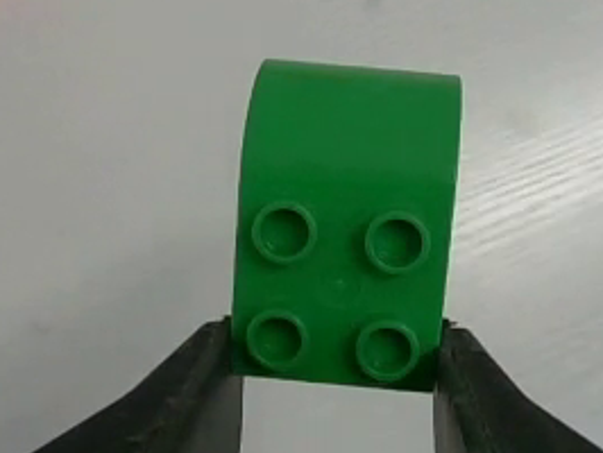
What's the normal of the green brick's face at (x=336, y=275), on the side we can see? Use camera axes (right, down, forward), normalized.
[-0.09, 0.15, -0.98]
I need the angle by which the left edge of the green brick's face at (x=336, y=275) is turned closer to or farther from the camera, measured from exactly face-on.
farther by 3°
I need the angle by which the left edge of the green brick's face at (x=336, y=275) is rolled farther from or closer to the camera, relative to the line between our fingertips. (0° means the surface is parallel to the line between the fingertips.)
farther by 1°
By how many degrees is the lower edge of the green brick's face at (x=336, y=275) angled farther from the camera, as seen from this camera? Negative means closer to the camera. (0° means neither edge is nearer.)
12
